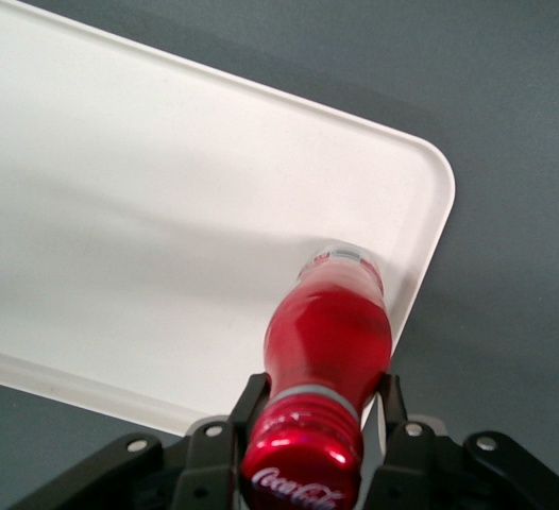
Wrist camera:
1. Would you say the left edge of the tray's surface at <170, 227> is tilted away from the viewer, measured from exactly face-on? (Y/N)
Y
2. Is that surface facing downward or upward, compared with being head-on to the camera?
downward
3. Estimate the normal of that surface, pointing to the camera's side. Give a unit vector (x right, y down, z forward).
x=-0.16, y=0.27, z=-0.95
